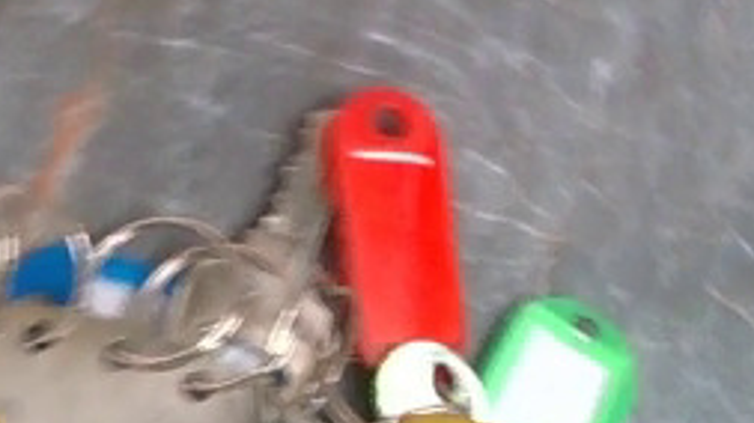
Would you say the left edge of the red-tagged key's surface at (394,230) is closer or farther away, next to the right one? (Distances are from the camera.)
Closer.
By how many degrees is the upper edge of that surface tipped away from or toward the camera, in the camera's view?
20° away from the camera.
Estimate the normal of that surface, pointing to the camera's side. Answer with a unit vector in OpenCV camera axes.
(0.47, -0.31, -0.83)
